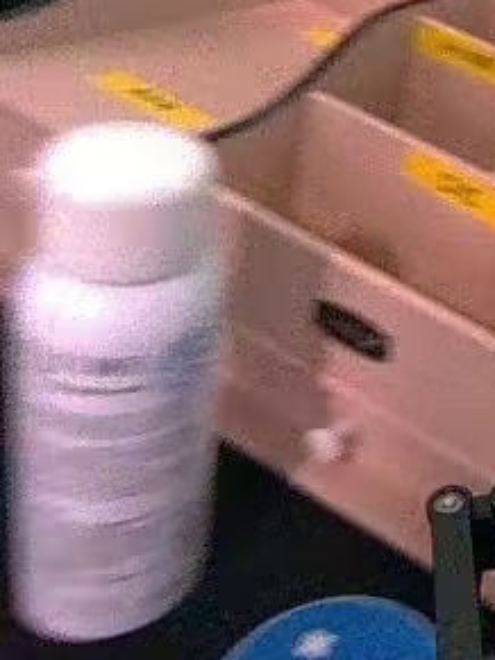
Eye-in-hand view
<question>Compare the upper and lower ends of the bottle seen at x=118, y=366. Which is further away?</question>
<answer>The lower end.</answer>
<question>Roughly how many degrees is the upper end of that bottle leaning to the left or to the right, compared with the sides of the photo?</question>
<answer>To the right by 4°.</answer>
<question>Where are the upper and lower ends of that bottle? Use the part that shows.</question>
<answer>x=133, y=124 and x=99, y=639</answer>
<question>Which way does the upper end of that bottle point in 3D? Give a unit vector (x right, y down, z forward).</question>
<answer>(0.05, -0.79, -0.61)</answer>
